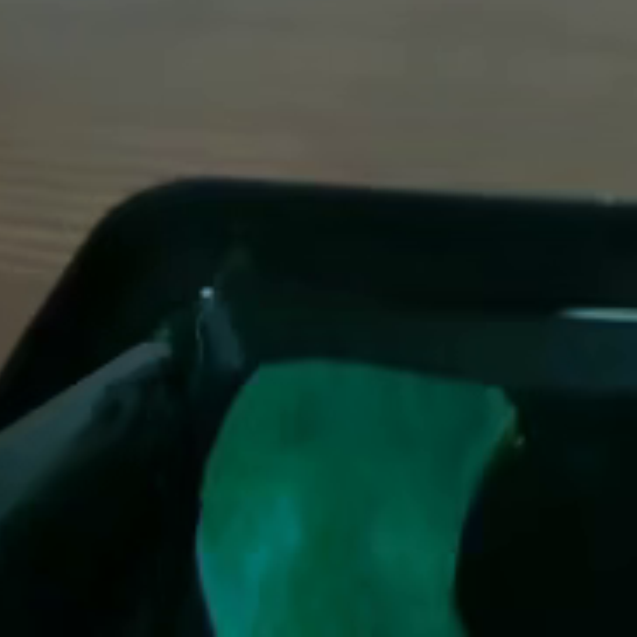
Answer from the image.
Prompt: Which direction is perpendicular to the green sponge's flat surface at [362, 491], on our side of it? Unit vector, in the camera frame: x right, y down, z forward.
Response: x=-0.10, y=-0.59, z=-0.80

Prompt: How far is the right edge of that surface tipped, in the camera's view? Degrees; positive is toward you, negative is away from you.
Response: 5

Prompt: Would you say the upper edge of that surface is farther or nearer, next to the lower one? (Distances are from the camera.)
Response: Farther

